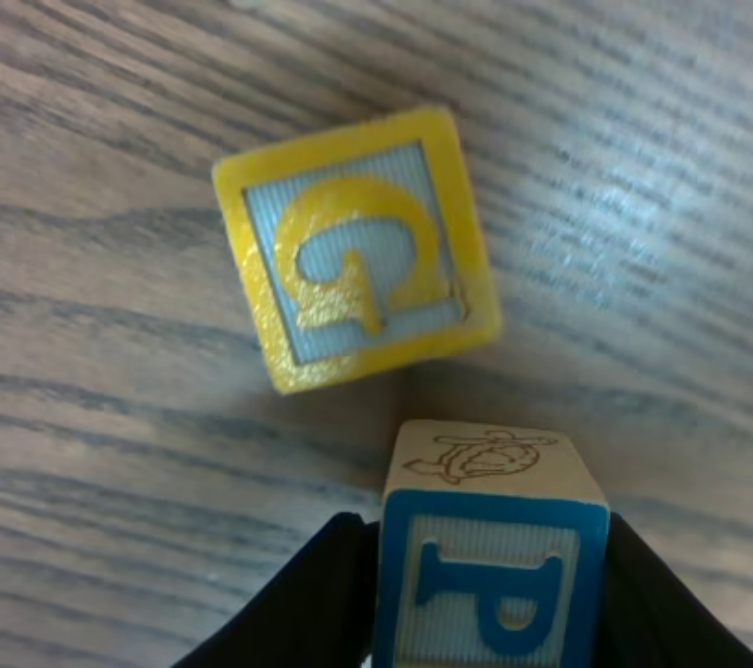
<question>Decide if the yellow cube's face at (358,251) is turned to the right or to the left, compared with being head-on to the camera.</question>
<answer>Left</answer>
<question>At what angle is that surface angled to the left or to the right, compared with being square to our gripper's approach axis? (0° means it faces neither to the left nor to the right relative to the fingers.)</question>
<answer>Right by 1 degree</answer>
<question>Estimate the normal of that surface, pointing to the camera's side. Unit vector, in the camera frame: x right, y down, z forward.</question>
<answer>(-0.13, 0.14, -0.98)</answer>
